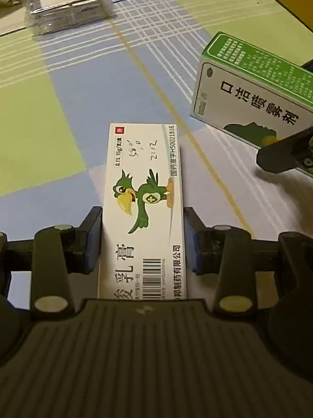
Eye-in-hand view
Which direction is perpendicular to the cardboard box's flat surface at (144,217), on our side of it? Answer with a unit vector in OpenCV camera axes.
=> (0.05, -0.35, -0.93)
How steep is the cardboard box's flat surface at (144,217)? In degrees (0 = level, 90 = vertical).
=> 1 degree
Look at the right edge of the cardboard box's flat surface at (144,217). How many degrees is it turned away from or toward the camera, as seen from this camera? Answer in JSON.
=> {"direction": "away", "degrees": 1}
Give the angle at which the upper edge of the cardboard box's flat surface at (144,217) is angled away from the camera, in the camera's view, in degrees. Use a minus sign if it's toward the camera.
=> 19
